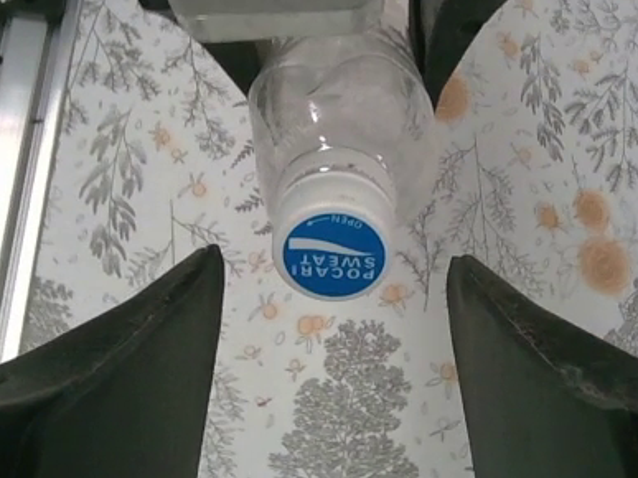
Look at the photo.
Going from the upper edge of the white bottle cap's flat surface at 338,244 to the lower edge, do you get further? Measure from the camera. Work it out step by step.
Normal (right, down, forward): x=-0.04, y=0.59, z=-0.81
Result: Yes.
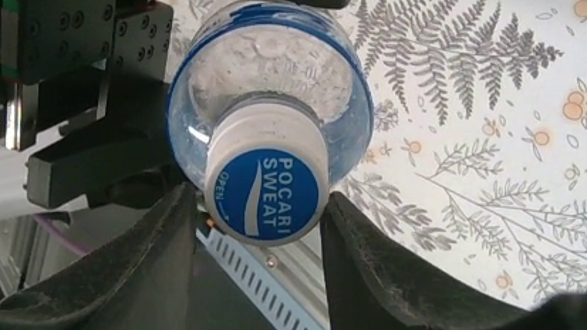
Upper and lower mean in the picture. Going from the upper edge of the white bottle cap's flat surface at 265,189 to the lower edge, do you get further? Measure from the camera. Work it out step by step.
Normal (right, down, forward): x=-0.02, y=0.39, z=-0.92
Result: Yes.
